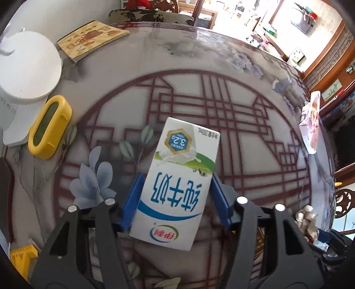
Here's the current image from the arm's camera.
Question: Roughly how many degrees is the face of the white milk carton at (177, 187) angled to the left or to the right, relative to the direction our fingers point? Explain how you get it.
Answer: Normal (right, down, forward): (0.09, -0.33, -0.94)
Fingers: (-0.02, -0.30, 0.95)
Result: 5 degrees right

